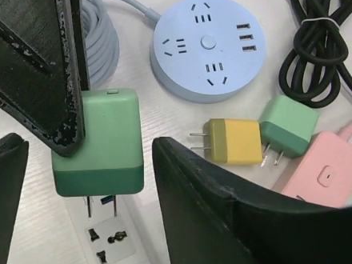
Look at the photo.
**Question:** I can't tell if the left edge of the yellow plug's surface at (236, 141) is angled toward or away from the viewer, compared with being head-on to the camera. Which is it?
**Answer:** toward the viewer

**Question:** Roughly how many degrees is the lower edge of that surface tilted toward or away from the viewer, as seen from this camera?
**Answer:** 10 degrees toward the viewer

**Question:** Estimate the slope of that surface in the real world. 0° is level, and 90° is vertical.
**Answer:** 2 degrees

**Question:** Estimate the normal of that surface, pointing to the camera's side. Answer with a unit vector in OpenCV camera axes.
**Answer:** (0.19, -0.19, -0.96)

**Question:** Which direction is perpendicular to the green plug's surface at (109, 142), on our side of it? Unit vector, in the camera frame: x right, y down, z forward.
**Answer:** (0.19, 0.20, -0.96)

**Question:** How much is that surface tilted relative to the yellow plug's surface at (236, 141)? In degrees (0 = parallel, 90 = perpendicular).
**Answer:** 22 degrees

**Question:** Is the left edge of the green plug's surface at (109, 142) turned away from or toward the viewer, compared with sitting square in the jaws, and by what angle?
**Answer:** 3 degrees away from the viewer

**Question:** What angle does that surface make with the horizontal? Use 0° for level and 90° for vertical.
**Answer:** 22 degrees

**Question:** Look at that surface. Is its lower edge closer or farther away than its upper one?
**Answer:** farther away

